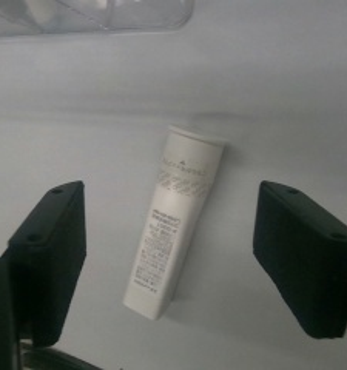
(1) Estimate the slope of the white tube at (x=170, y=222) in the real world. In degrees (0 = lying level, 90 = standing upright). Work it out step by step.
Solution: Ends: lower (x=142, y=315); upper (x=196, y=132)
Axis, upper to lower (right, down, forward): x=-0.27, y=0.93, z=0.26
Up: x=-0.33, y=0.11, z=-0.94
Result: 3 degrees.
